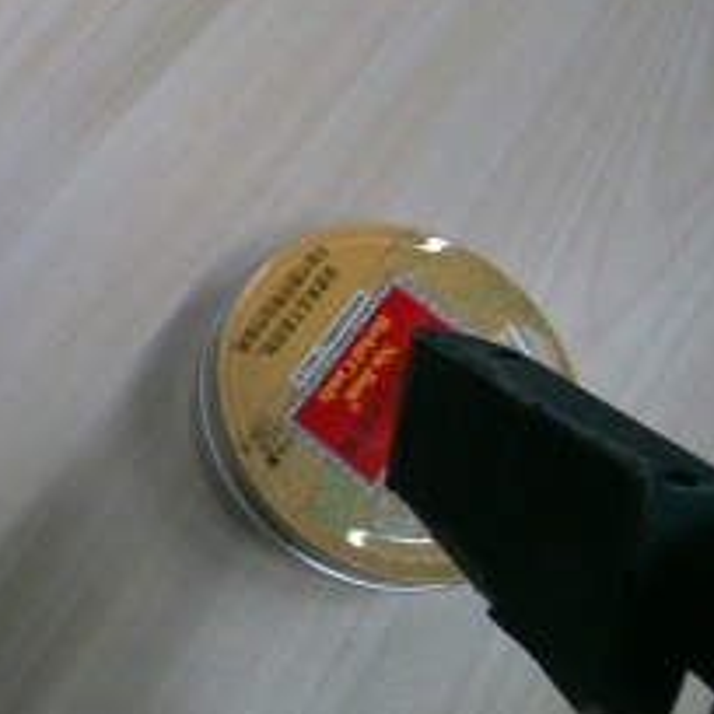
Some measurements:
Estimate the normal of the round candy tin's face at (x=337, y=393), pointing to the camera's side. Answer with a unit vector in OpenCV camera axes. x=0.40, y=-0.30, z=-0.86
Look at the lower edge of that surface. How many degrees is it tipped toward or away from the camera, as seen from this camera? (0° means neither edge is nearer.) 16° toward the camera
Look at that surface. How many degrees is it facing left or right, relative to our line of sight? 24° right
